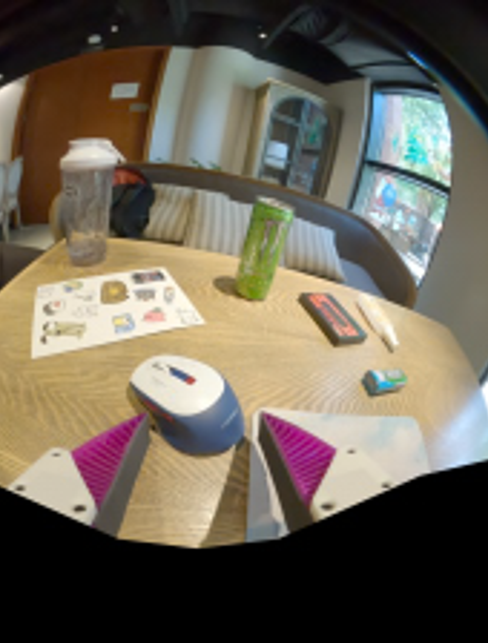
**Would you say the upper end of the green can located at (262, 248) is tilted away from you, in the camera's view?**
no

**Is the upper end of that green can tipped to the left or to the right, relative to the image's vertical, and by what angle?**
to the right by 17 deg

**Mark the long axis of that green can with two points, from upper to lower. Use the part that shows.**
(276, 200) and (247, 297)

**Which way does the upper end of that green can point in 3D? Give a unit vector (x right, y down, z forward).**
(0.27, -0.78, -0.56)

